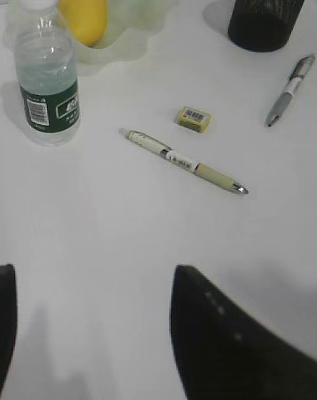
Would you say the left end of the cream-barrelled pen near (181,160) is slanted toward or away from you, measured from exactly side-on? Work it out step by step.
Ends: left (120,128); right (247,194)
Axis, right to left (right, down, forward): x=-0.84, y=-0.49, z=0.23
Result: Away
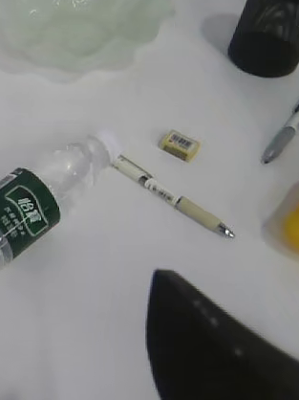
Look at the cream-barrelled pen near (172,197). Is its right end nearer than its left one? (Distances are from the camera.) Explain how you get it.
Ends: right (233,238); left (115,160)
Axis, left to right (right, down, forward): x=0.80, y=0.56, z=-0.21
Result: Yes
